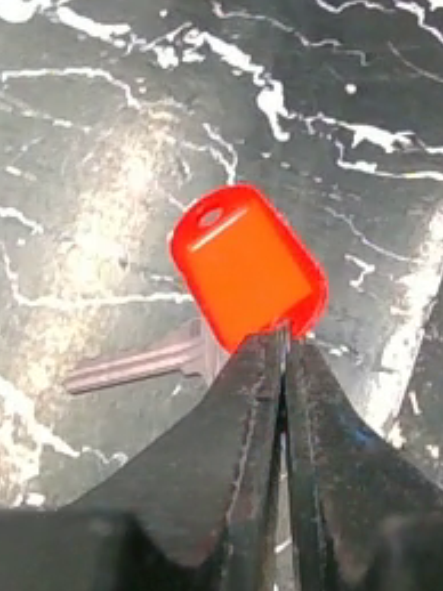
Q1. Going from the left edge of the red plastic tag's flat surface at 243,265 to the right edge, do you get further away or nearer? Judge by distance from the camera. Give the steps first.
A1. Normal (right, down, forward): x=-0.45, y=-0.60, z=-0.66
Result: nearer

